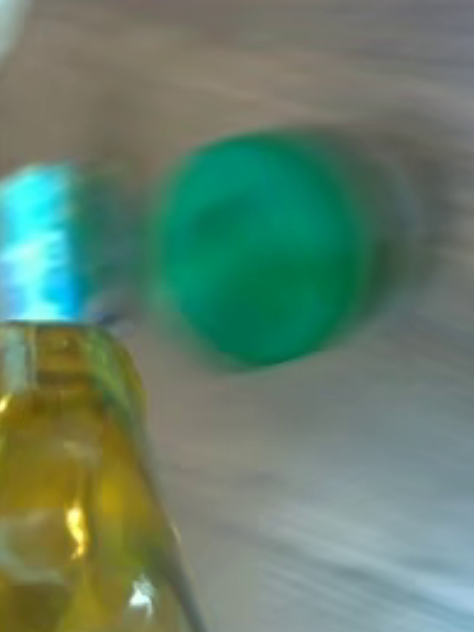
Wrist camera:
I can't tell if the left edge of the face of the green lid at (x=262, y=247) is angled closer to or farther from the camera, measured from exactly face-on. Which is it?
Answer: Farther from the camera
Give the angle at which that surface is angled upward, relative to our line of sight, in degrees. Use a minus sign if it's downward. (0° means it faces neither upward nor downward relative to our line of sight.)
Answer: -4
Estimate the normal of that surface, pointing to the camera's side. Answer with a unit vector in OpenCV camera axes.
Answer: x=-0.51, y=0.12, z=-0.85
